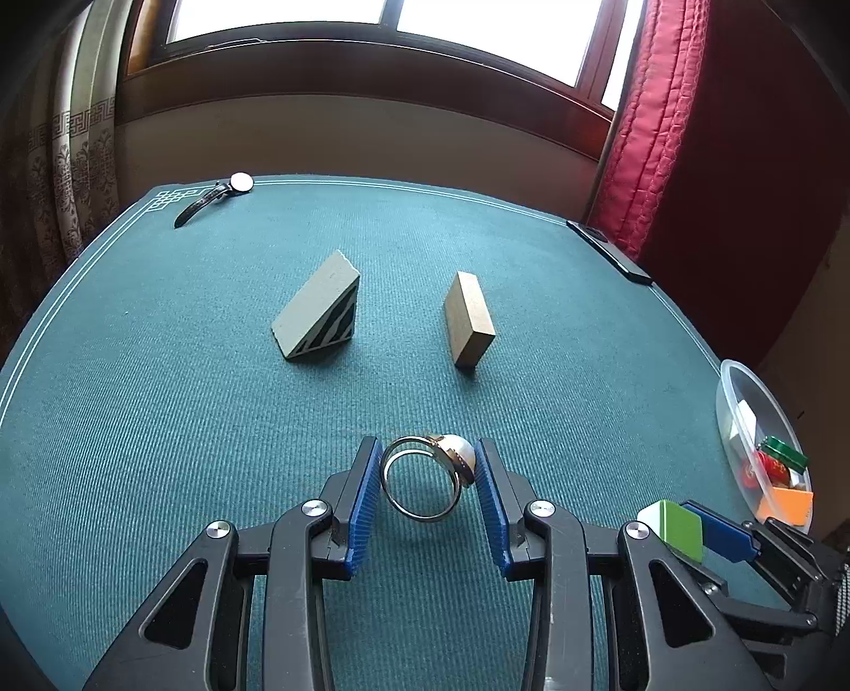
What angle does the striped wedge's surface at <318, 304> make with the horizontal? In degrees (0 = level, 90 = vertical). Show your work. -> Normal (right, down, forward): (-0.41, -0.31, -0.86)
Up: (0.22, -0.71, -0.67)
Result: 45 degrees
